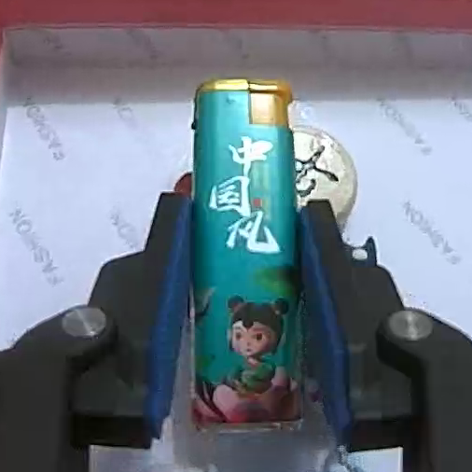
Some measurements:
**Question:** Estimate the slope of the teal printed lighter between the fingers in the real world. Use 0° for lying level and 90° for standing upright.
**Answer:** 13 deg

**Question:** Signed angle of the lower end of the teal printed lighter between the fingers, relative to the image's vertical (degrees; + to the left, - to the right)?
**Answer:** -2

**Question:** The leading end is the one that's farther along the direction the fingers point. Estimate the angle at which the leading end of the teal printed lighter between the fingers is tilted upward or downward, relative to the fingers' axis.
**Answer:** 45 deg up

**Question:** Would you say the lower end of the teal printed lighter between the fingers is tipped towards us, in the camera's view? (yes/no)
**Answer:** yes

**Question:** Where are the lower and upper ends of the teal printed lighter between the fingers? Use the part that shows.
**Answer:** (250, 426) and (236, 79)

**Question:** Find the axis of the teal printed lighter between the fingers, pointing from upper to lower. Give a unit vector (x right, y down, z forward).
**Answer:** (0.03, 0.97, -0.22)

